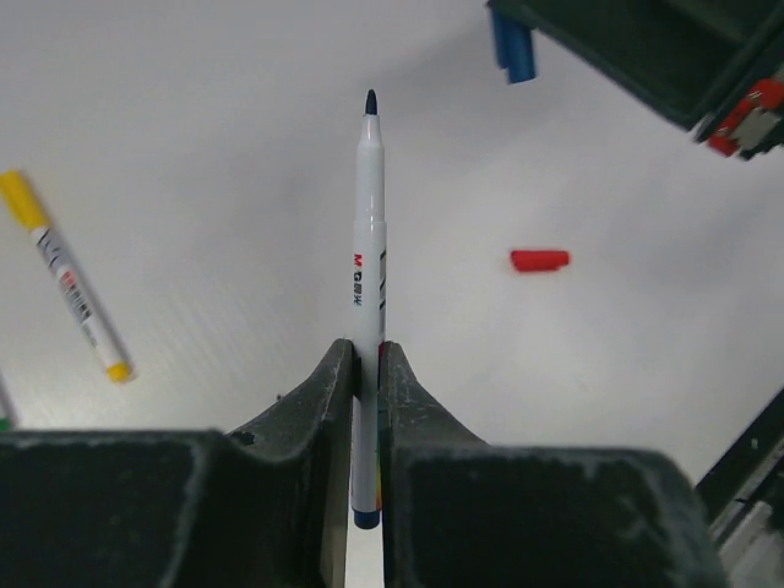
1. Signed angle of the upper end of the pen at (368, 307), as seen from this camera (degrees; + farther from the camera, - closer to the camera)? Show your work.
Ends: upper (372, 90); lower (365, 528)
Axis, lower to upper (right, down, forward): [0.02, -1.00, -0.09]
Result: -8
